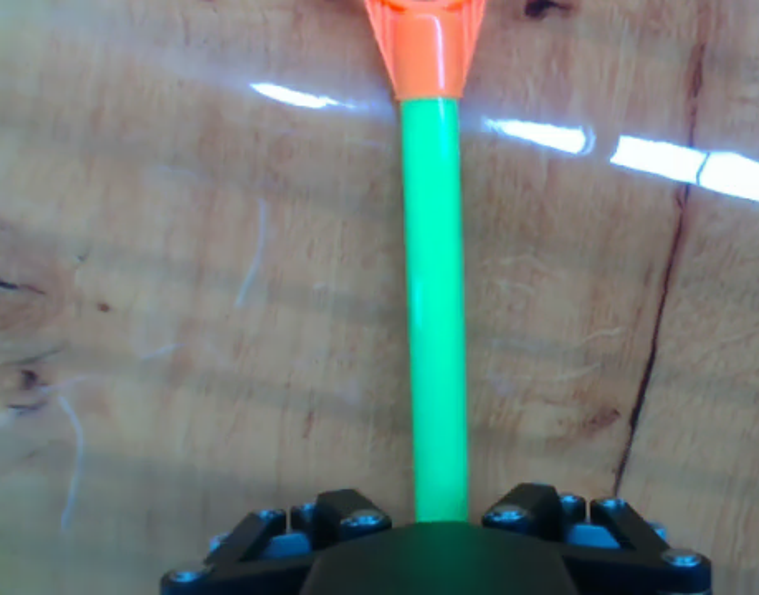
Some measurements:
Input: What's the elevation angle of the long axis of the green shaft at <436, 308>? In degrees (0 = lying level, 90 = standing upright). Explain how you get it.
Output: Ends: upper <427, 99>; lower <446, 520>
Axis, lower to upper (right, down, forward): [-0.05, -1.00, -0.06]
Up: [-0.02, 0.23, -0.97]
Result: 10 deg
